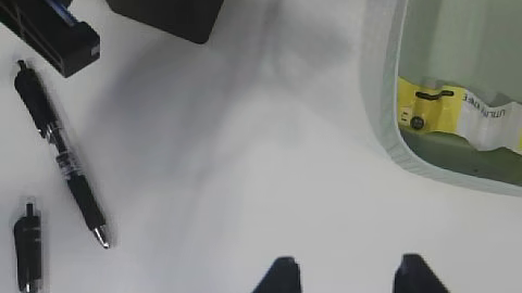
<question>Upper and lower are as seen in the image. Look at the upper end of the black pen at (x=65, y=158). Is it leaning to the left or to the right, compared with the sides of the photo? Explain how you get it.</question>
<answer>Ends: upper (x=18, y=61); lower (x=108, y=247)
Result: left</answer>
